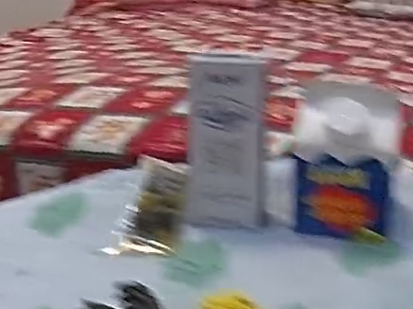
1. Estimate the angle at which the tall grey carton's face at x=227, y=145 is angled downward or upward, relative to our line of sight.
17° down
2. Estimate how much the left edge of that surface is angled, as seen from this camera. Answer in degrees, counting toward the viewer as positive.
-9
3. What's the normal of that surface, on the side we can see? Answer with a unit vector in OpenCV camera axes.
x=-0.18, y=0.31, z=-0.93
